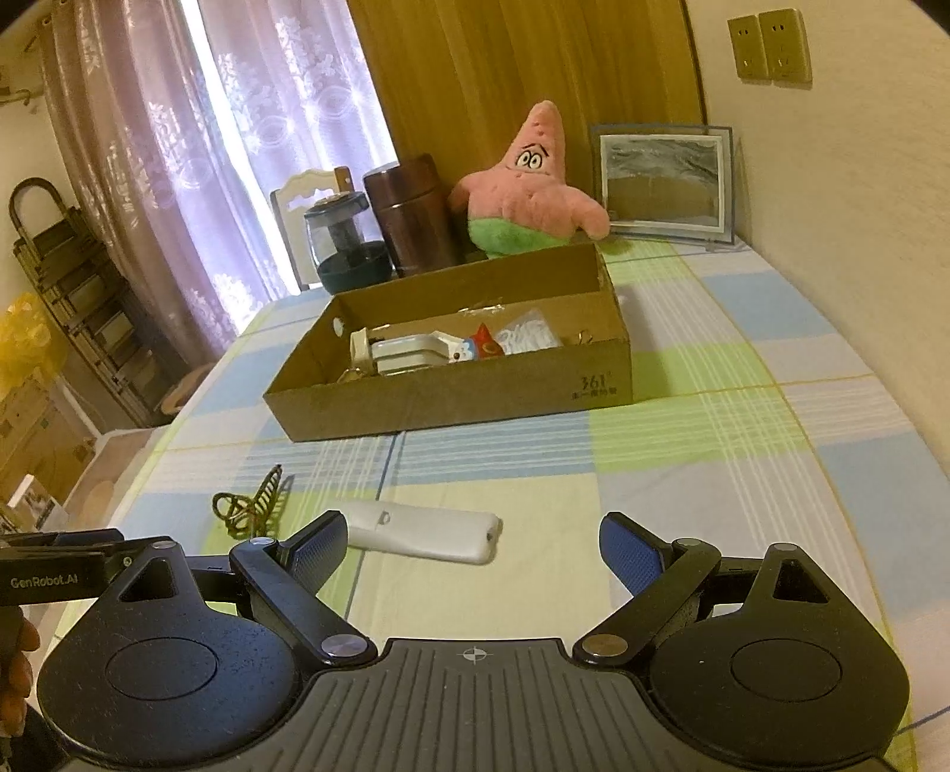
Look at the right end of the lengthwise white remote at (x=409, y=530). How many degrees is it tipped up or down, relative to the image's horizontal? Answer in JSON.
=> {"direction": "down", "degrees": 10}
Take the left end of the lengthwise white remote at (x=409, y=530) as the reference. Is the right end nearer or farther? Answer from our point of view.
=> Nearer.
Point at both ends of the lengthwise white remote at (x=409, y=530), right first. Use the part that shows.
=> (x=497, y=543) and (x=322, y=513)
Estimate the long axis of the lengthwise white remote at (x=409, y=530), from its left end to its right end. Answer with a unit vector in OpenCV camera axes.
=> [0.95, 0.04, -0.31]
